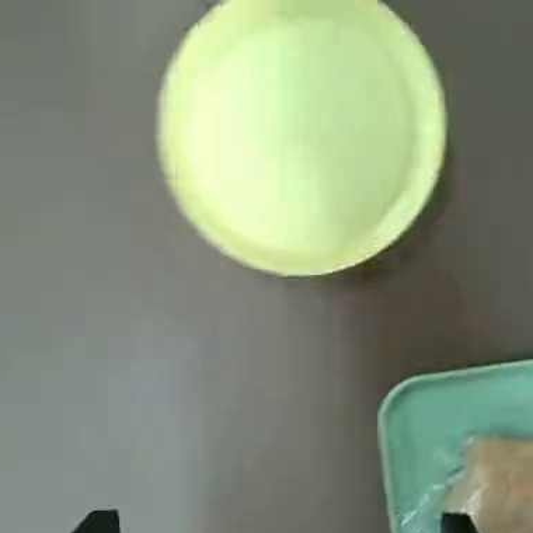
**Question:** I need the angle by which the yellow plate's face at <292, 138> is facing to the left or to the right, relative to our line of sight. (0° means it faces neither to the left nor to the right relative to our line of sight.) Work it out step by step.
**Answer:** Normal (right, down, forward): x=-0.07, y=0.05, z=-1.00
Result: 1° left.

